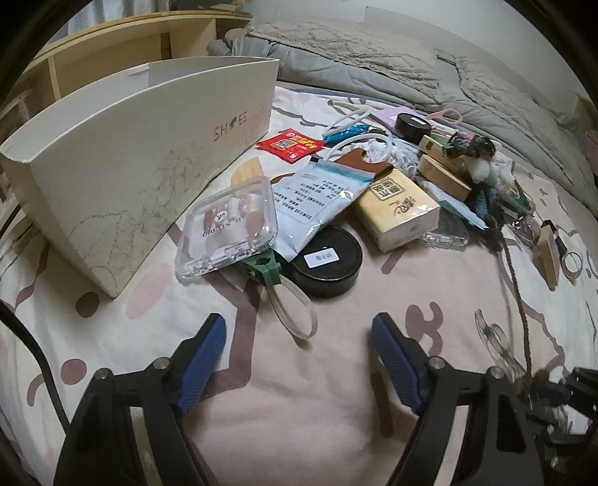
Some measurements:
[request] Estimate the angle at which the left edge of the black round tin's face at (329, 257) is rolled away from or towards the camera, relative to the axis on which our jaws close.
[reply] 1 degree towards
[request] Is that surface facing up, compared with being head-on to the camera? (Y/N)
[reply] Y
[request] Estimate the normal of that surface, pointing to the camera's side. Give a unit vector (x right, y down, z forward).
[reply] [0.03, -0.67, -0.74]
